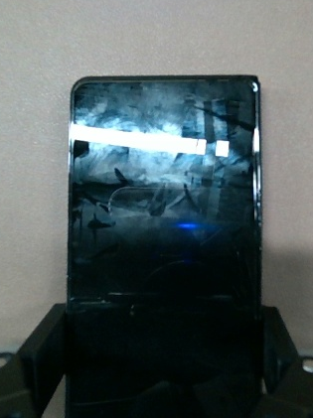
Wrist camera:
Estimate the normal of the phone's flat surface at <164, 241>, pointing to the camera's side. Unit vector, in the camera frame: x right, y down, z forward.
[-0.12, 0.02, -0.99]

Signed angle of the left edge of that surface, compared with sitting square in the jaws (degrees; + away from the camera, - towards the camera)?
2

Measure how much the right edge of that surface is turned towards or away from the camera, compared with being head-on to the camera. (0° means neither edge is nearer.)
towards the camera by 6°

